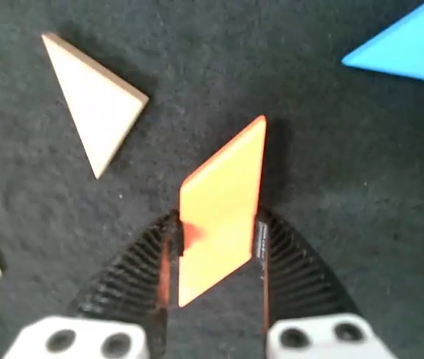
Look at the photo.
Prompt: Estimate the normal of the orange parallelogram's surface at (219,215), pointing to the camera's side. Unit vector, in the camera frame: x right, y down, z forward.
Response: (-0.09, 0.49, -0.87)

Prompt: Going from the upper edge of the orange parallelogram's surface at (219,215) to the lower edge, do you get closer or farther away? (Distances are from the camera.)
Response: Farther away

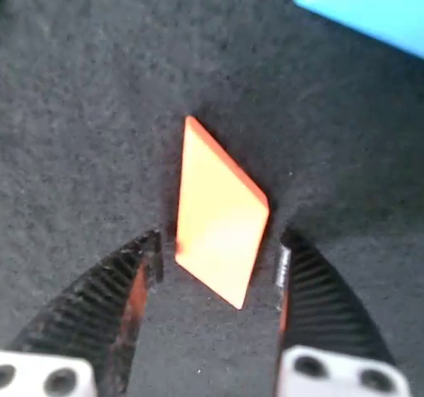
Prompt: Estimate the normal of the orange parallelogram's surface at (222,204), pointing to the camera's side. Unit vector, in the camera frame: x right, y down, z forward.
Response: (-0.12, 0.61, -0.79)

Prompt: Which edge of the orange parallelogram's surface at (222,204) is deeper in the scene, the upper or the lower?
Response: Lower

